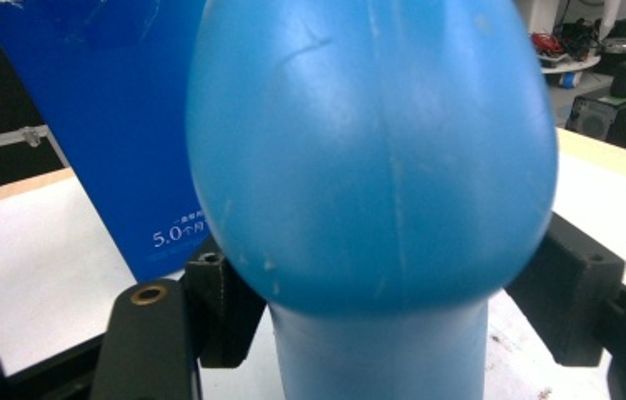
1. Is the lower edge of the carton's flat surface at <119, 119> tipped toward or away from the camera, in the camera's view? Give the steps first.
Normal (right, down, forward): (0.39, 0.45, -0.81)
Result: away
